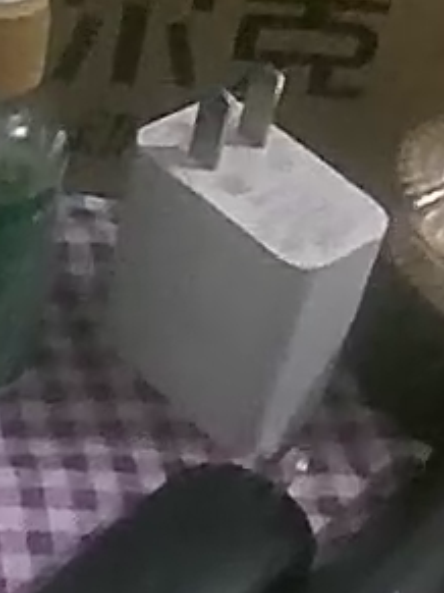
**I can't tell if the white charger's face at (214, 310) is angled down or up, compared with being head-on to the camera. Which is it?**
down

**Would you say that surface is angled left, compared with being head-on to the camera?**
yes

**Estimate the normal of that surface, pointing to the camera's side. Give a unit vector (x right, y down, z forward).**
x=-0.63, y=0.38, z=-0.68

